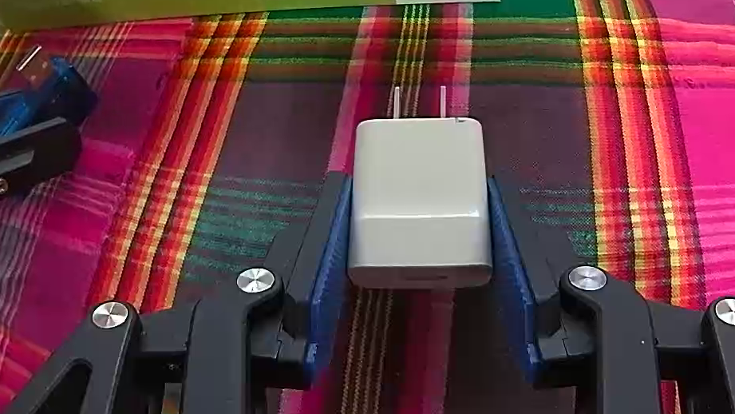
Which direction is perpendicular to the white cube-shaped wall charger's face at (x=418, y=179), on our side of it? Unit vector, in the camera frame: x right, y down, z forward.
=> [-0.10, -0.44, -0.89]
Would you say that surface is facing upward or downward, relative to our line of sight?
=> Upward
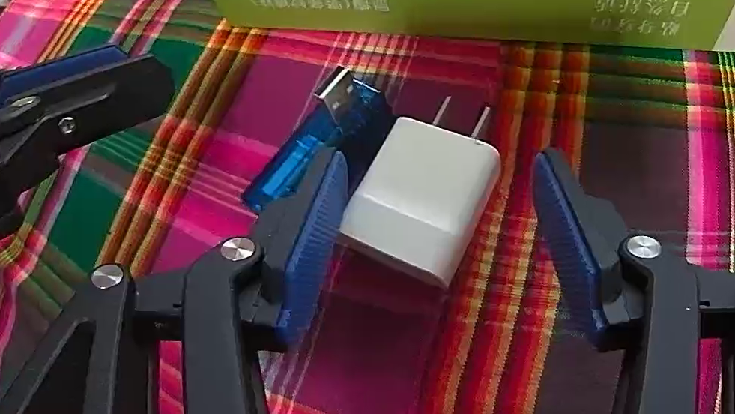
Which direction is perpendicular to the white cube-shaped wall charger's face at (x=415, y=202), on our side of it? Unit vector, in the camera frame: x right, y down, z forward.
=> [-0.25, -0.36, -0.90]
